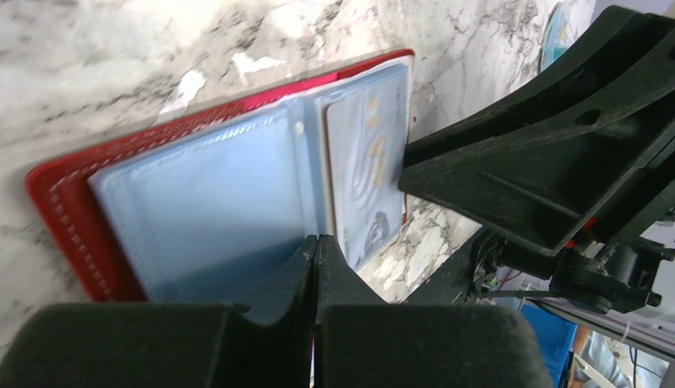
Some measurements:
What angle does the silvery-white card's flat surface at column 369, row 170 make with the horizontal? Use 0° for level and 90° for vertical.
1°.

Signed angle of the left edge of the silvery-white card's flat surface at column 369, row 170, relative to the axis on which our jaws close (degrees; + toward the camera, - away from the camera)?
48

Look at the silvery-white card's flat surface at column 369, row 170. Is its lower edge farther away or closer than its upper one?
Farther away.

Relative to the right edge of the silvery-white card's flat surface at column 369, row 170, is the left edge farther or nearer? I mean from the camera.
Nearer.

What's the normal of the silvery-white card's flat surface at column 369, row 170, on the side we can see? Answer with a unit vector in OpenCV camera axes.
(0.76, 0.26, -0.60)

